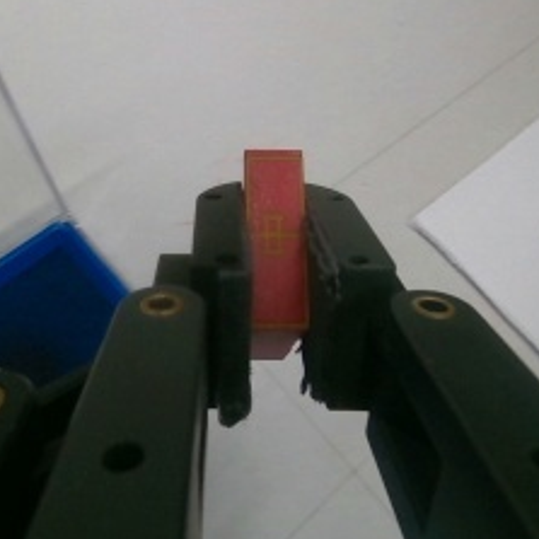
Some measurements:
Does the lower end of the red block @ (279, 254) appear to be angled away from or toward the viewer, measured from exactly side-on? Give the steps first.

Ends: lower (287, 358); upper (271, 149)
Axis, upper to lower (right, down, forward): [0.07, 0.97, -0.25]
Result: Toward.

